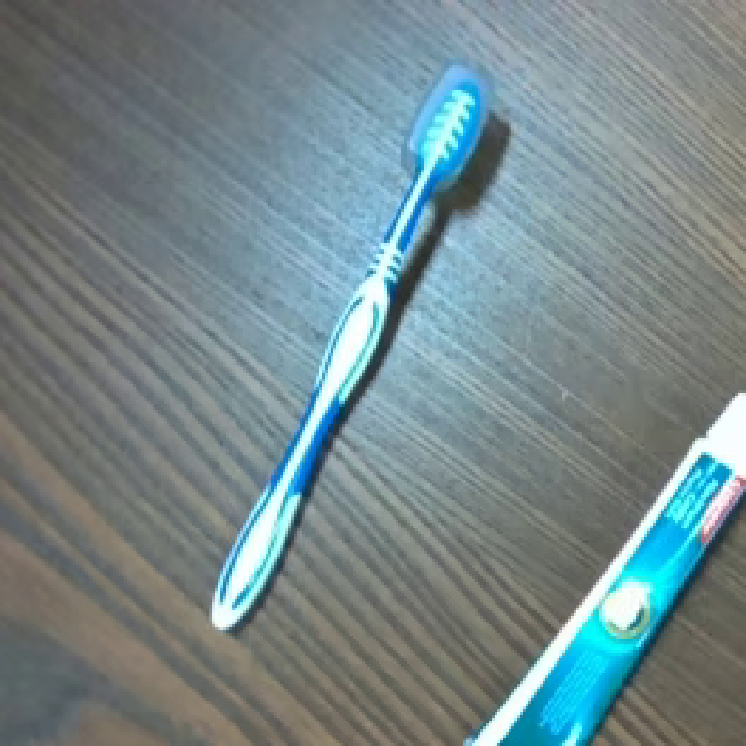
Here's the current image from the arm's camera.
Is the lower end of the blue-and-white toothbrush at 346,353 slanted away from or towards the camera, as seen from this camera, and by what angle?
5° away from the camera

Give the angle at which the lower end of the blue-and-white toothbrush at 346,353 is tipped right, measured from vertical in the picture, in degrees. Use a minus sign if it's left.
-24

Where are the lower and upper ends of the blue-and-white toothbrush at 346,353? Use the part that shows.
223,630 and 474,73

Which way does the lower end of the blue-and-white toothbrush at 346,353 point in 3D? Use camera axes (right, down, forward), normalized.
x=-0.42, y=0.91, z=0.08

